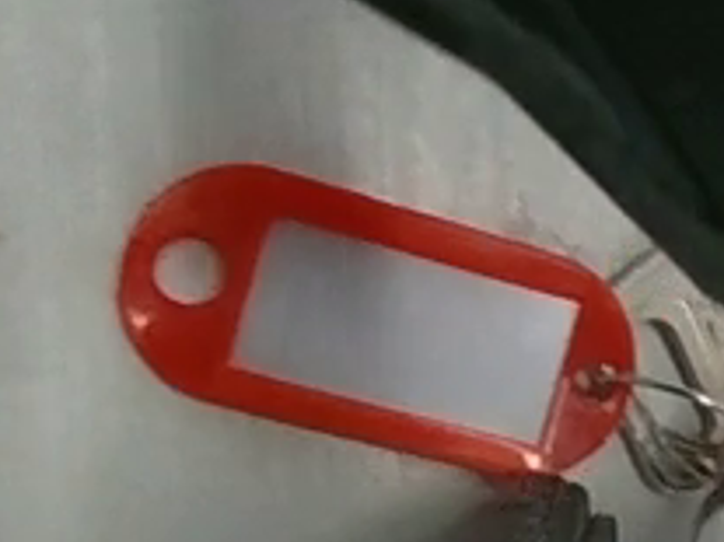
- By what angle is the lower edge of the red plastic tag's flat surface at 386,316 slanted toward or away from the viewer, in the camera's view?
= 0°
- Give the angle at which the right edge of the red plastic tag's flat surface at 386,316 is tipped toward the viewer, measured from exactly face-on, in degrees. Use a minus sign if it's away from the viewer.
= -12
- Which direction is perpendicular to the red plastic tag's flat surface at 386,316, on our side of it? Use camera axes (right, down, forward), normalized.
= x=0.19, y=-0.03, z=-0.98
